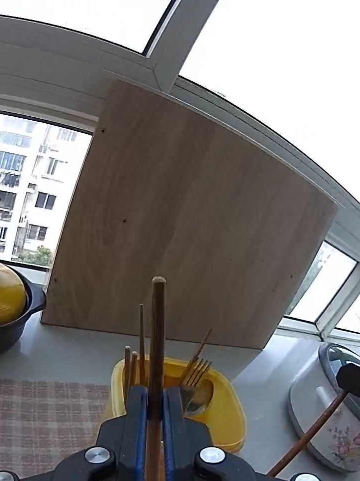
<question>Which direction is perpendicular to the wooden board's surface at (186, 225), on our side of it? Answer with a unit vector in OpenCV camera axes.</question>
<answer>(0.40, 0.34, -0.85)</answer>
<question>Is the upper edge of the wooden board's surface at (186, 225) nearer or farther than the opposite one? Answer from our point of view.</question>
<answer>nearer</answer>
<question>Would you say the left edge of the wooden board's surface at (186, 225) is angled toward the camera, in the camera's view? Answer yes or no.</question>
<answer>yes</answer>
